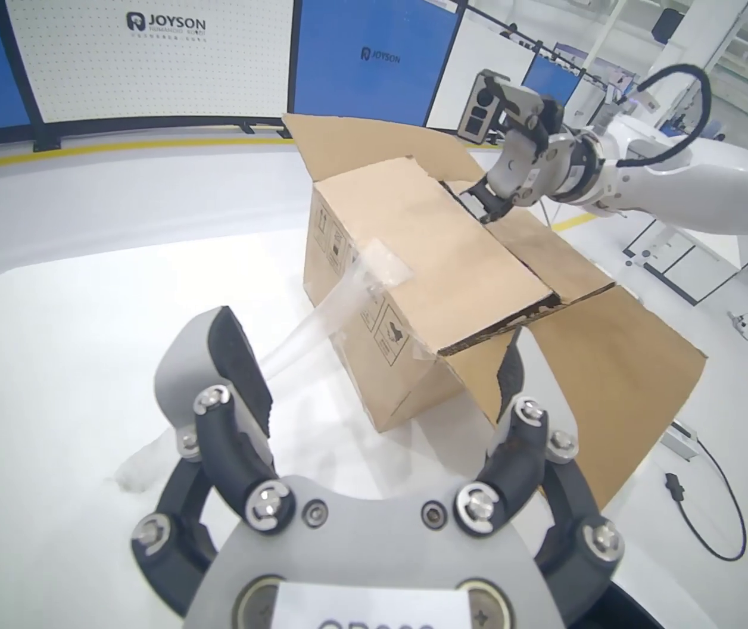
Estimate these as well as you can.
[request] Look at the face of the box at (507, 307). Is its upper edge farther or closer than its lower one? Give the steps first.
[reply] Normal (right, down, forward): [0.23, -0.60, -0.76]
Result: farther
